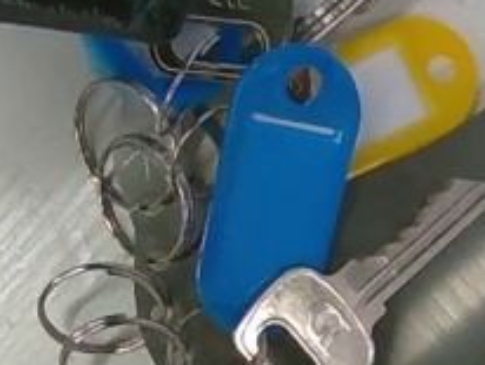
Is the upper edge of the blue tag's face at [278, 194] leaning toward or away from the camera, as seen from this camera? Toward
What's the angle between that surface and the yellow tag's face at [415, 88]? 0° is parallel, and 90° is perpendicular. 25°
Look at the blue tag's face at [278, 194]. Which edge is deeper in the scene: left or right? Right
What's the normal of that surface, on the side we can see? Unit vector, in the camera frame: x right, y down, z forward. (0.20, 0.15, -0.97)
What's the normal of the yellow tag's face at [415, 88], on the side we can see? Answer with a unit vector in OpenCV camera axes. (-0.05, -0.20, -0.98)
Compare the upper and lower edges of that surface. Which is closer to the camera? Lower
